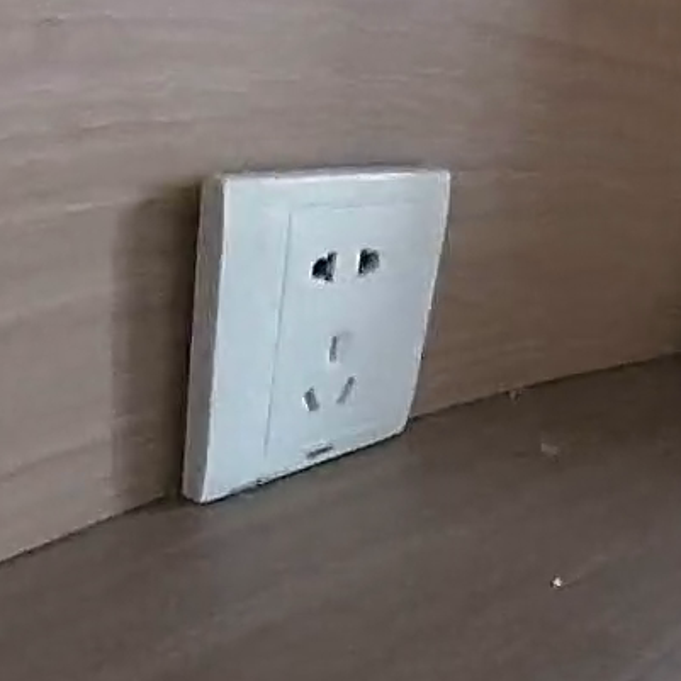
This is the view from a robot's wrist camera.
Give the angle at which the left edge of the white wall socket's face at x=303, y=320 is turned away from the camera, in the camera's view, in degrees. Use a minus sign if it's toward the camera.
-49
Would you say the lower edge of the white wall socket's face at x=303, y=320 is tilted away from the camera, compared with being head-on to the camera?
yes
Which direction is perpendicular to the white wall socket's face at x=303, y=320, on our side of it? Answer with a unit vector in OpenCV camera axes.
(0.74, 0.28, -0.60)
